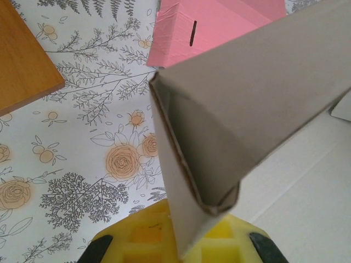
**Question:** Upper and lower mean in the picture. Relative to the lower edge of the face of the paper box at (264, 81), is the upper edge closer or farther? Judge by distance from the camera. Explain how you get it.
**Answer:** Normal (right, down, forward): x=-0.08, y=-0.58, z=-0.81
Result: Farther

